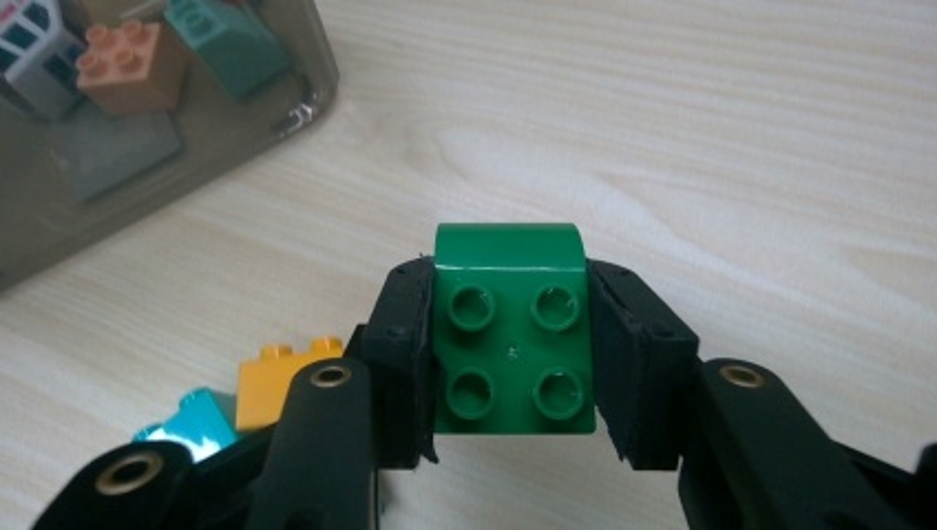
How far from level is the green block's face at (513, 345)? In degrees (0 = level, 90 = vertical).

17°.

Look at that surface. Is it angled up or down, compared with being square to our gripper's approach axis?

Up.

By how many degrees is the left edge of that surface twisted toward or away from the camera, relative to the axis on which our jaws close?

0°.

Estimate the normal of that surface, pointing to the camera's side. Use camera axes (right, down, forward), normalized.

x=0.01, y=-0.11, z=-0.99

